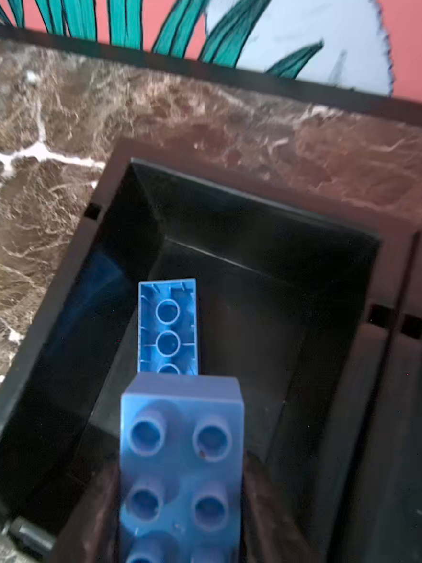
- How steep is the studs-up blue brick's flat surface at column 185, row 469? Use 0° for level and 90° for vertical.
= 10 degrees
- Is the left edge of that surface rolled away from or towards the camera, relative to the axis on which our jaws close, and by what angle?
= away by 6 degrees
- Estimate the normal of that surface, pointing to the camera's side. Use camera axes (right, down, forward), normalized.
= x=0.00, y=-0.11, z=-0.99
